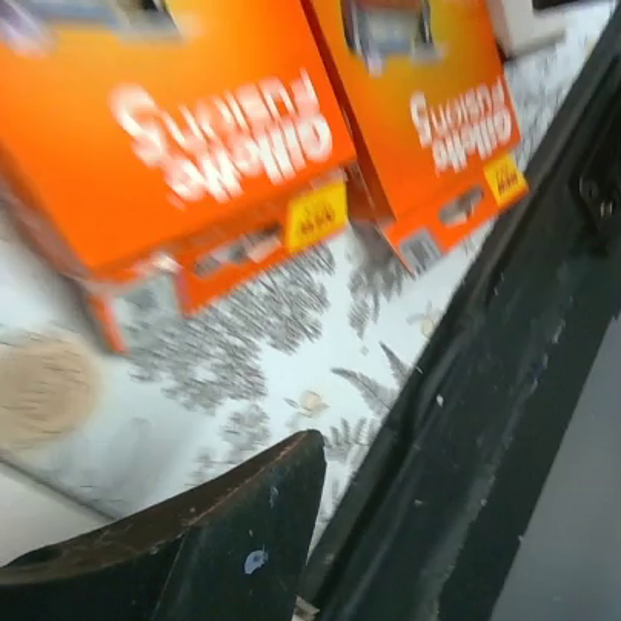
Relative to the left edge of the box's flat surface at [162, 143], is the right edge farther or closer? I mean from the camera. farther
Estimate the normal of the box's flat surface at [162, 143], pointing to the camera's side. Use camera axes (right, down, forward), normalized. (0.58, -0.02, -0.82)
